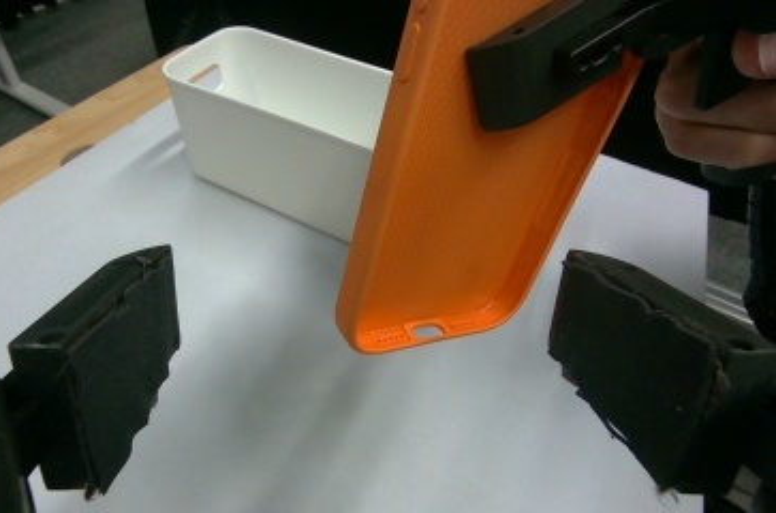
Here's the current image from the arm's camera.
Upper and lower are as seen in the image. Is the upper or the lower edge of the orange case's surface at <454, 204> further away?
Lower

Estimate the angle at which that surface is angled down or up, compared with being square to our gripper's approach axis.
Down by 18°

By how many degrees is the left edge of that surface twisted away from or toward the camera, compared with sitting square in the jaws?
Toward by 26°

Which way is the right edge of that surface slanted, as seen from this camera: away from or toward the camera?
Away

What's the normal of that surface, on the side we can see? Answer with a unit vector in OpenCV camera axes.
(0.53, 0.53, -0.66)

